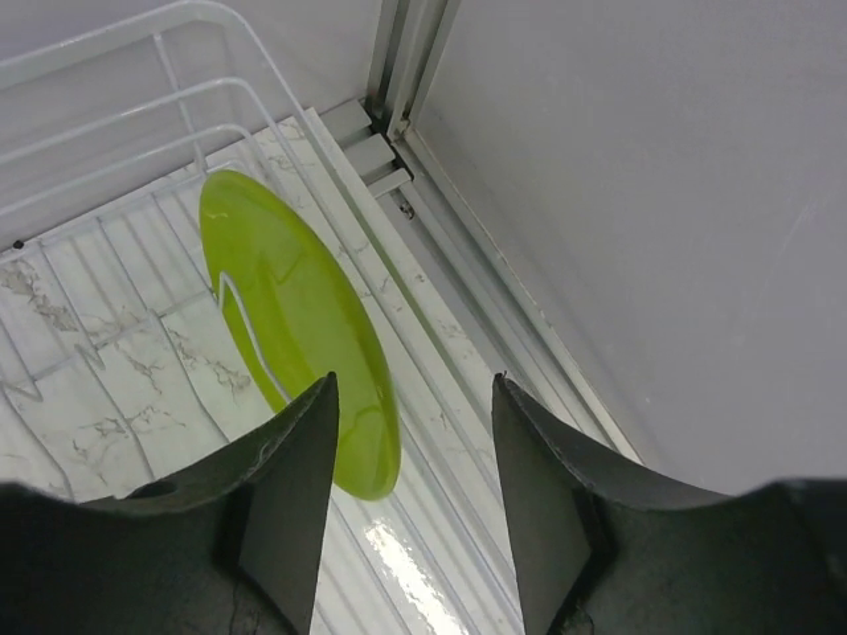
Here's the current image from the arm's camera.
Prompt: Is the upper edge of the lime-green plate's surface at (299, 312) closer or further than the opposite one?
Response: Closer.

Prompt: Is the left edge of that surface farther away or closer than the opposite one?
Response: Farther away.

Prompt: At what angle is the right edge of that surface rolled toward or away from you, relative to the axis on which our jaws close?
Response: Toward by 44 deg.

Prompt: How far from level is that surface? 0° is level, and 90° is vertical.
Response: 70 deg.

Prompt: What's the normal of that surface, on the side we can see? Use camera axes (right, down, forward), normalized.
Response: x=-0.69, y=0.39, z=-0.61

